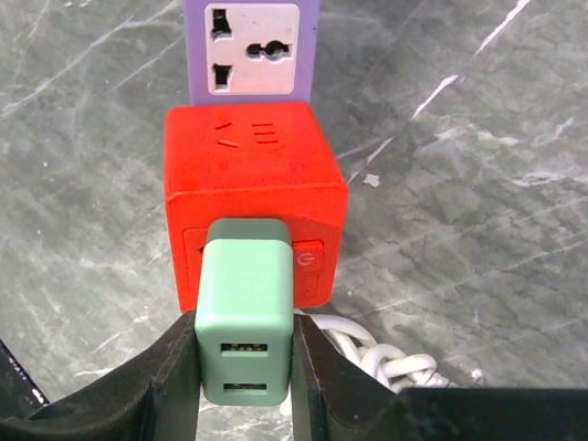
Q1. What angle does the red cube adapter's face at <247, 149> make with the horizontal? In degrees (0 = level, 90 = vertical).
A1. 50°.

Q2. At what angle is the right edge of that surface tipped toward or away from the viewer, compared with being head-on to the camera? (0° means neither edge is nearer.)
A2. 2° away from the viewer.

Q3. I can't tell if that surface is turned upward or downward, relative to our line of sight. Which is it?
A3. Upward.

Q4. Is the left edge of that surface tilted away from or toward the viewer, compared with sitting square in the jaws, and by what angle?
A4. 3° toward the viewer.

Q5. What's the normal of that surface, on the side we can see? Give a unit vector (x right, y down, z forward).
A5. [0.09, -0.72, -0.69]

